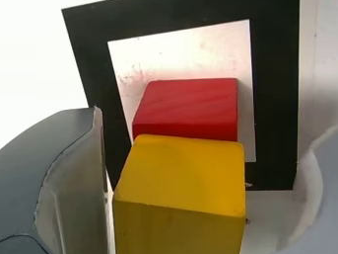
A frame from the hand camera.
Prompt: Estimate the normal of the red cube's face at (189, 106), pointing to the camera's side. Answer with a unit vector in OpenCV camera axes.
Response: x=-0.06, y=-0.86, z=-0.51

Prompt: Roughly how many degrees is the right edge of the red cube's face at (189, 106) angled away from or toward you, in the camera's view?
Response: 5° toward

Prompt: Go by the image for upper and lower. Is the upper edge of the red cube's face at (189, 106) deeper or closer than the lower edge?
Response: deeper

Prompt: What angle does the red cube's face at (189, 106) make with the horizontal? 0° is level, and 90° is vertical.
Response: 89°

